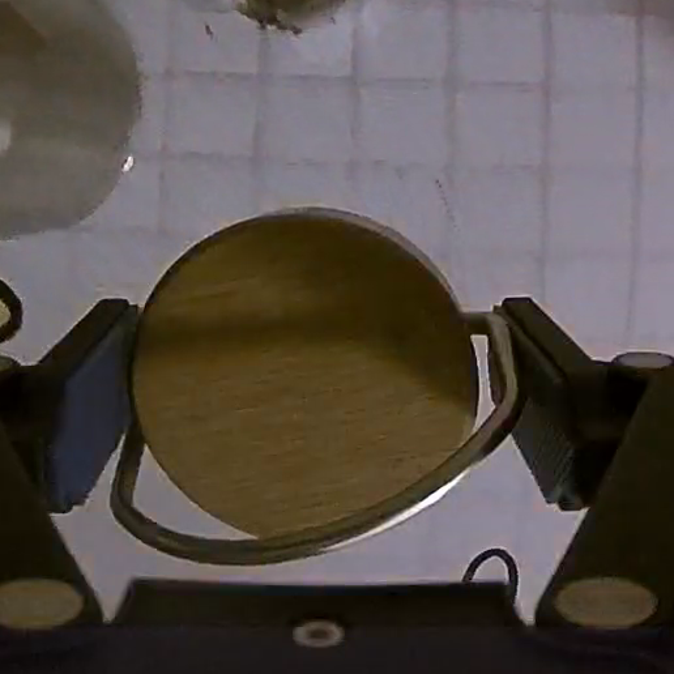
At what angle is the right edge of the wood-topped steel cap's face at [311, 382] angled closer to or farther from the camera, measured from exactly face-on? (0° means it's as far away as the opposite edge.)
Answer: Closer by 2 deg.
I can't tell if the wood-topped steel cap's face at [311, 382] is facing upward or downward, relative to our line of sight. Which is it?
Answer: Down.
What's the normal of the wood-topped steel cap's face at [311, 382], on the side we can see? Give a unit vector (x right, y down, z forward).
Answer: x=-0.02, y=0.12, z=-0.99
